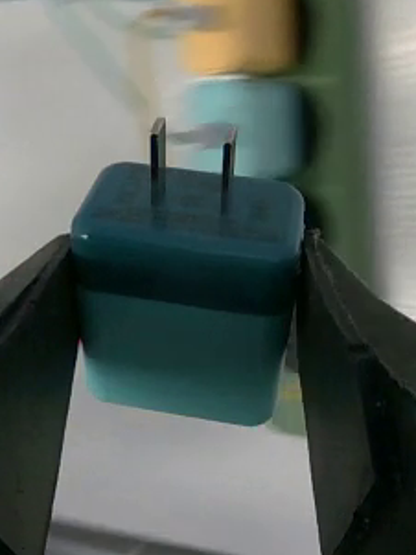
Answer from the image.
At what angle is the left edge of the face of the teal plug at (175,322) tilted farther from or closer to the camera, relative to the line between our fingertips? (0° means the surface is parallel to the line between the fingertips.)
8° farther
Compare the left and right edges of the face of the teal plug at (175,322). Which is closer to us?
right
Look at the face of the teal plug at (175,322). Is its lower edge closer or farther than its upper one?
farther
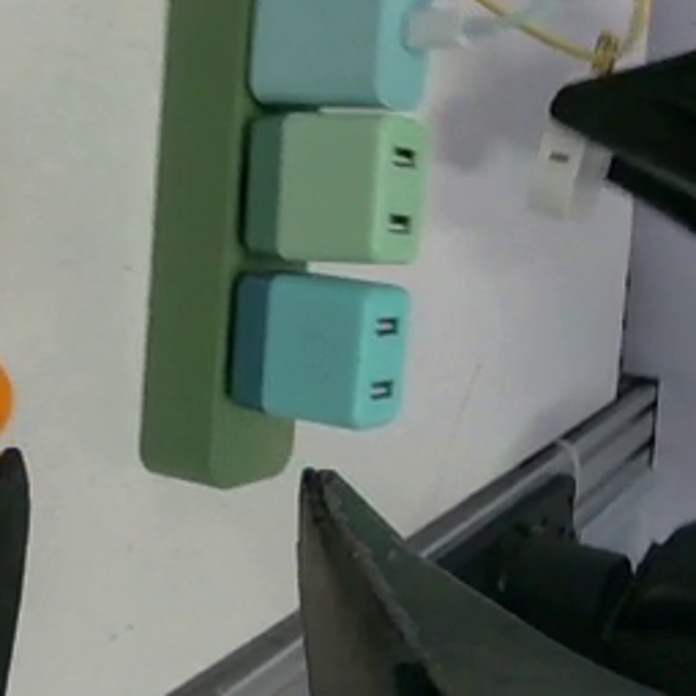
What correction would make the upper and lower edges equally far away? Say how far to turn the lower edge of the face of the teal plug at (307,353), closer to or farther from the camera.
turn it 6° closer to the camera
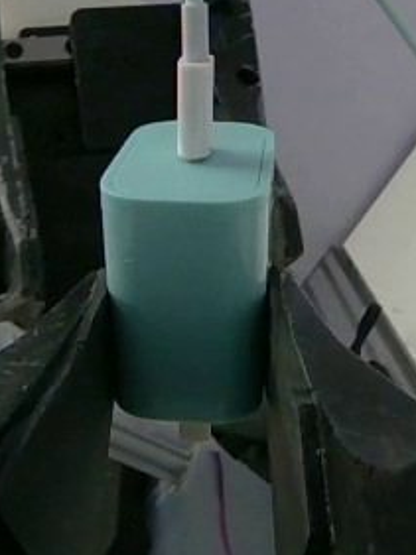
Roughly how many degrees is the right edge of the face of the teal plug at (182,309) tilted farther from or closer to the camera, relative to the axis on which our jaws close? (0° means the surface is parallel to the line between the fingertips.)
2° closer
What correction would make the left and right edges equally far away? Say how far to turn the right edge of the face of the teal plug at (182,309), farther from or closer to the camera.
turn it 6° farther from the camera
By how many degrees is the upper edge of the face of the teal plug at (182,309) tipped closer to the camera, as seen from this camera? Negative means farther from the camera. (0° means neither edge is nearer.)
30
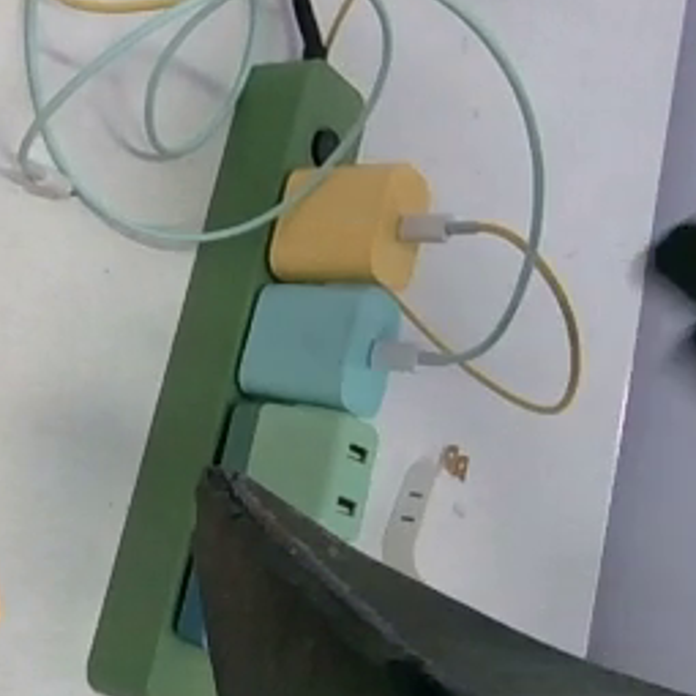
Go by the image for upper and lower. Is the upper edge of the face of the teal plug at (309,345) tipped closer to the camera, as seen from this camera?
no
